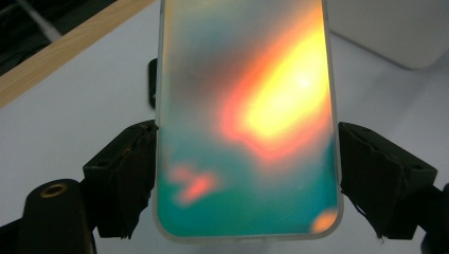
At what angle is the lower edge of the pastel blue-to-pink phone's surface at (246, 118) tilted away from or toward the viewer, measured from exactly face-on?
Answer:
toward the viewer by 10 degrees
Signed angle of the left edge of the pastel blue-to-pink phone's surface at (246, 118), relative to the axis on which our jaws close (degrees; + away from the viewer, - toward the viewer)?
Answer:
-2
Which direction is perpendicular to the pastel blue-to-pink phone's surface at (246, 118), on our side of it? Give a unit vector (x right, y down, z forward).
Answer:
[0.03, -0.13, -0.99]
